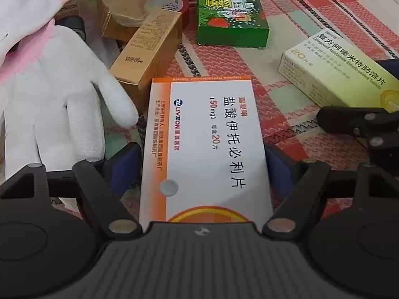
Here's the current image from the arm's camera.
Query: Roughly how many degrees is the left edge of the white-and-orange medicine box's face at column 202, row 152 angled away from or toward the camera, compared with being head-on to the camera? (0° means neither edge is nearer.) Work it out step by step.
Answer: Normal (right, down, forward): [0.00, -0.44, -0.90]
Result: 0 degrees.
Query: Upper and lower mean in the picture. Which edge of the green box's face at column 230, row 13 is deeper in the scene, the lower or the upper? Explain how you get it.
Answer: Normal (right, down, forward): [0.05, -0.47, -0.88]
Result: Upper.
